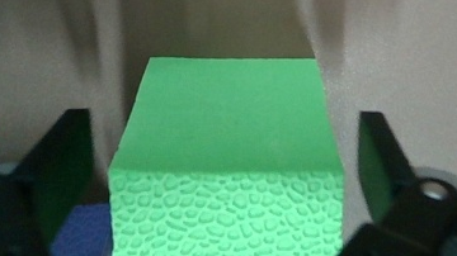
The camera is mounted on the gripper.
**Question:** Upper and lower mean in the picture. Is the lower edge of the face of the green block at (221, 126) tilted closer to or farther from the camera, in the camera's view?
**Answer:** closer to the camera

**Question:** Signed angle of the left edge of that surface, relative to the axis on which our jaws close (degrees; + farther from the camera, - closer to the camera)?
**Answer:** -3

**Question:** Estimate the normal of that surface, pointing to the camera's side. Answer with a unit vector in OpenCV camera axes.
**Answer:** (0.01, -0.80, -0.60)

